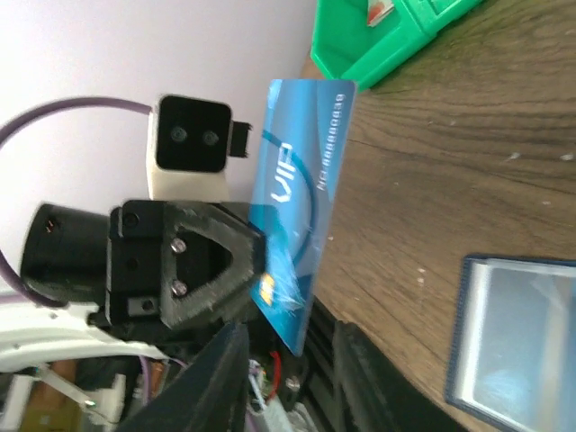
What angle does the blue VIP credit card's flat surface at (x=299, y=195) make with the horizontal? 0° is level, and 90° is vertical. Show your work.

Normal (right, down, forward): [-0.87, -0.02, -0.49]
Up: [-0.86, -0.27, -0.43]
Result: 15°.

